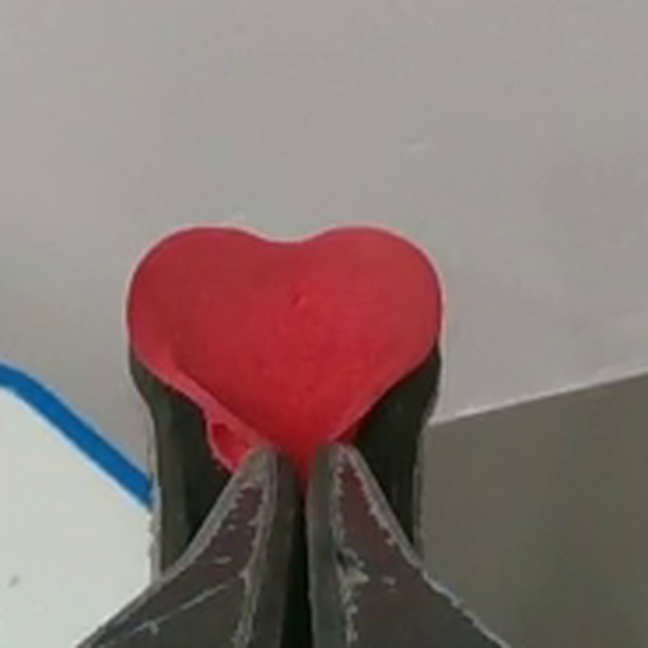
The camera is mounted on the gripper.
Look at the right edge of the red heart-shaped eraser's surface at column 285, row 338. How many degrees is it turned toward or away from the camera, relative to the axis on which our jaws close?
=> away from the camera by 1 degree
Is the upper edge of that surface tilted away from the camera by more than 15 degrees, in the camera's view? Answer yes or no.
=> yes
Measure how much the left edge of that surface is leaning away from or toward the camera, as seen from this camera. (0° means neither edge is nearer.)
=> 0 degrees
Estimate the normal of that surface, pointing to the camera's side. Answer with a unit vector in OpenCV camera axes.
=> (0.02, -0.41, -0.91)
